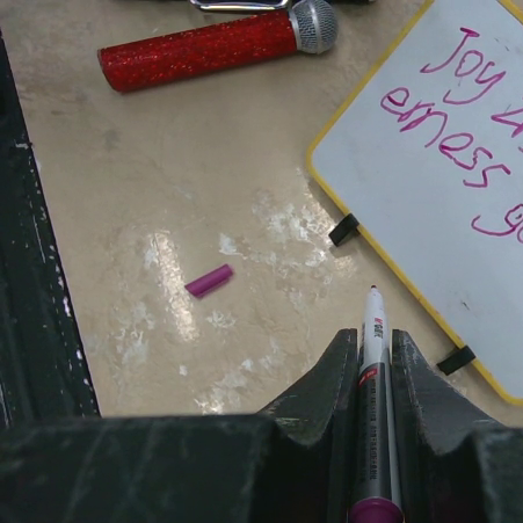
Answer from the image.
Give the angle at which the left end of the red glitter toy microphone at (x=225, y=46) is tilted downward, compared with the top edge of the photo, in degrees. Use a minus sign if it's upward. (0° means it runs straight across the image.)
12

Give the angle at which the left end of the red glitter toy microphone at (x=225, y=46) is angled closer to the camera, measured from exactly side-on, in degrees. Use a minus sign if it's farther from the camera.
-3

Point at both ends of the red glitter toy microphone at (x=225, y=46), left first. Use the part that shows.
(x=103, y=73) and (x=337, y=22)

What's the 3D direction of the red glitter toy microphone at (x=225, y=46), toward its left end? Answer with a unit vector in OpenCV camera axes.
(-0.95, 0.28, 0.10)

